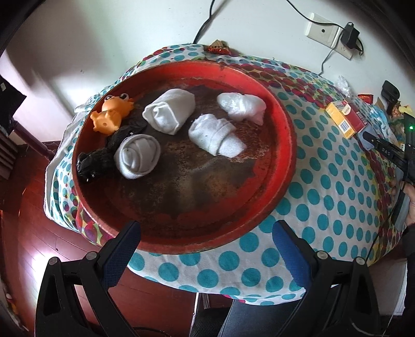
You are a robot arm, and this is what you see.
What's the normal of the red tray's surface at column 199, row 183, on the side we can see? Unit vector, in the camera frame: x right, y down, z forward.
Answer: x=0.02, y=-0.42, z=-0.91
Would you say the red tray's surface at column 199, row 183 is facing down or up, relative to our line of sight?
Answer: up
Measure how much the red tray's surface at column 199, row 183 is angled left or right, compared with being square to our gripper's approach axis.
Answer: 0 degrees
